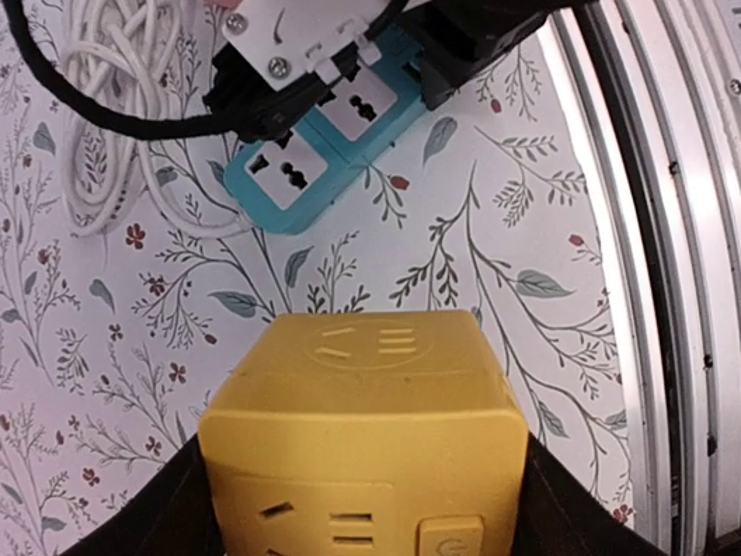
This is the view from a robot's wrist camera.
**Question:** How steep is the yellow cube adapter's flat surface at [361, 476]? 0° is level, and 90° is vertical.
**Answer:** 9°

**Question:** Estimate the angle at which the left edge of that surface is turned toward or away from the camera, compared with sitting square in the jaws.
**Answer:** away by 3°

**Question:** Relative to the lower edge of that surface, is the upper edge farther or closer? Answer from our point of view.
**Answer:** closer

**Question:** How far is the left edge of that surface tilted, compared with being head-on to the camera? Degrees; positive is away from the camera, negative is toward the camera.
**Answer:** 4

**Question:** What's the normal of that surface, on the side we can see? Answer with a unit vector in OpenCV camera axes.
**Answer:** [-0.04, 0.19, -0.98]

